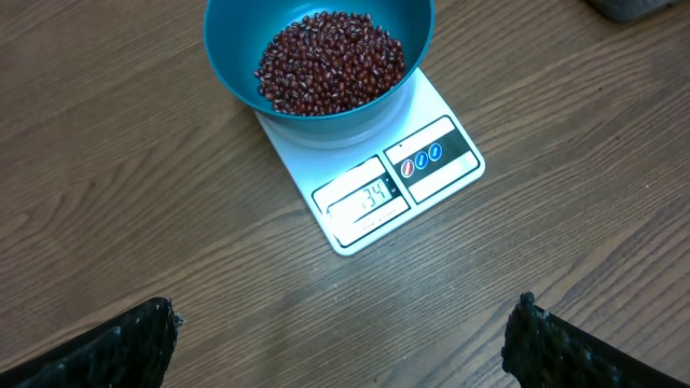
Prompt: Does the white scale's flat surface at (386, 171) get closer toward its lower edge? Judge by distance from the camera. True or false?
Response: True

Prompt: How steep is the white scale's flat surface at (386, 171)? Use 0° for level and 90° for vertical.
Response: 7 deg

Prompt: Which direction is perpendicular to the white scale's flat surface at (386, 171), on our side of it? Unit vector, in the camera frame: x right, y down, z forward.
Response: (-0.02, -0.16, -0.99)

